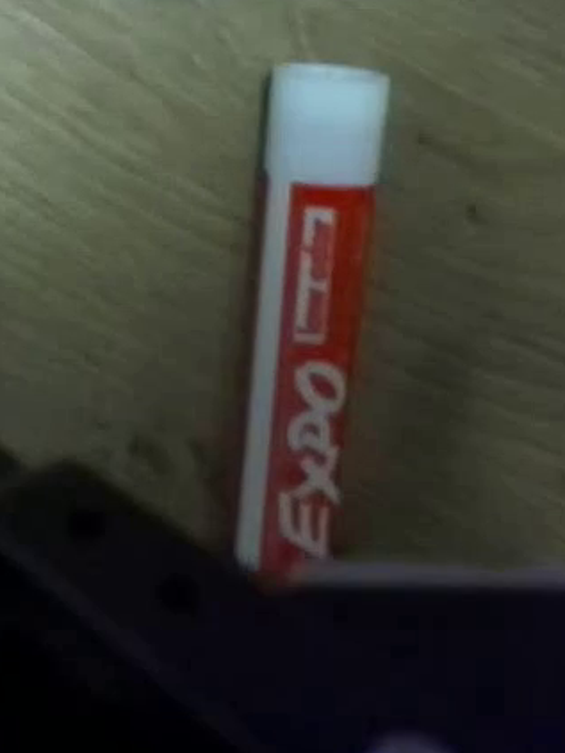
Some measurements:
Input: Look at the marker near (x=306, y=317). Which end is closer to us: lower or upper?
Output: Upper
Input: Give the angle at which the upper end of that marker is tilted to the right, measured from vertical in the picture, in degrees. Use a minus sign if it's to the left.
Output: 6
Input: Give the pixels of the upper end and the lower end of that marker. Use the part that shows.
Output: (x=334, y=65) and (x=276, y=579)
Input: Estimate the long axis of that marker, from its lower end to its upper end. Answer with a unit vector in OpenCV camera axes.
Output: x=0.12, y=-0.96, z=-0.26
